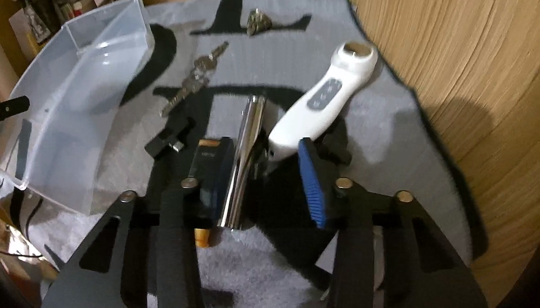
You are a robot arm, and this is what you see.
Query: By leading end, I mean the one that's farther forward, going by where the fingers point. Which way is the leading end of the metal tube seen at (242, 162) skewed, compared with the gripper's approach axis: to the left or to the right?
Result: Right
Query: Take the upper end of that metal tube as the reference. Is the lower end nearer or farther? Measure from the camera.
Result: Nearer
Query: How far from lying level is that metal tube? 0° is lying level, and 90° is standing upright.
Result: 1°
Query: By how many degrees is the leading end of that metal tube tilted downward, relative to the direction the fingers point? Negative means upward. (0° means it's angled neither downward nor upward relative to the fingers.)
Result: -32
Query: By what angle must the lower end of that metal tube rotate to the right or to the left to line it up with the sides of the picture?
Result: Turn it 12° right
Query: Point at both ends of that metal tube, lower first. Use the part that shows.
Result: (228, 228) and (256, 95)
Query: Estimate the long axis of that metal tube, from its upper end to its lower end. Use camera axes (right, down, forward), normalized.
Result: x=-0.12, y=0.88, z=-0.45
